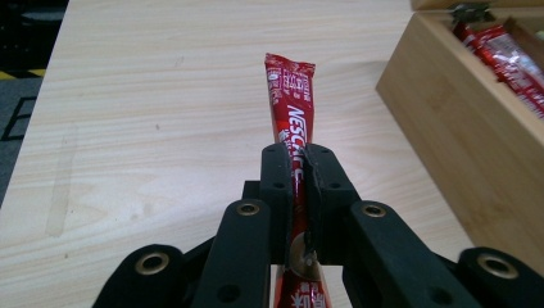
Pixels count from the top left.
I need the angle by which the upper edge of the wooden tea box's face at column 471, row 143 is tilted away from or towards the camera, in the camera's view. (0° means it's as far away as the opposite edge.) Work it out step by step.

Normal (right, down, forward): (-0.97, 0.11, -0.21)
Result: Towards by 7°

